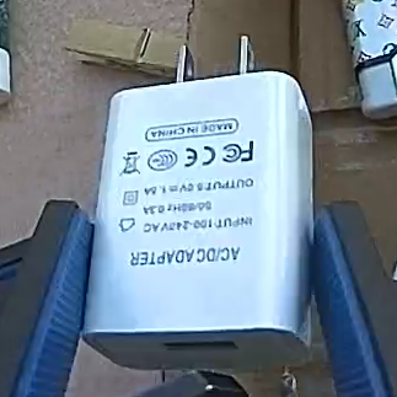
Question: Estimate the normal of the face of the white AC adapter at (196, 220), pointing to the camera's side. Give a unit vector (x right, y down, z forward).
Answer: (-0.28, -0.33, -0.90)

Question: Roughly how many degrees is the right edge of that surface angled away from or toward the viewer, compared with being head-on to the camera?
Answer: 17° toward

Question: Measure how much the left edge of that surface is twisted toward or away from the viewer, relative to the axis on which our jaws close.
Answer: 16° away

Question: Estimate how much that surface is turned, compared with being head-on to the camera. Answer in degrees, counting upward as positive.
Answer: 19

